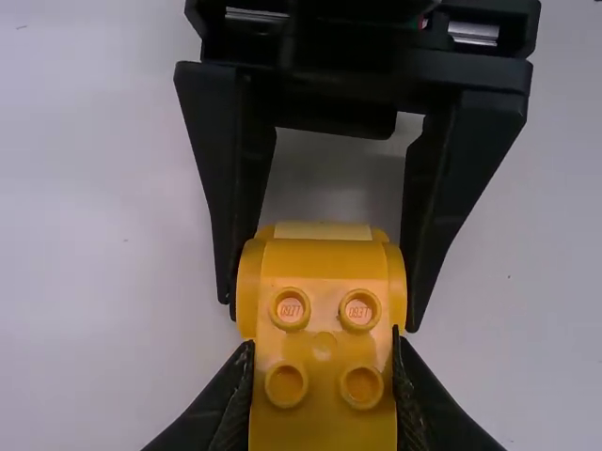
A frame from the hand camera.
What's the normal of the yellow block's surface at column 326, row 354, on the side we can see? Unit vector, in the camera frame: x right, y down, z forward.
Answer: [-0.05, -0.41, -0.91]
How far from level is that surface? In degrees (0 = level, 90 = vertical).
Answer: 2°
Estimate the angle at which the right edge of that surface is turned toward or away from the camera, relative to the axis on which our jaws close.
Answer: 1° toward the camera
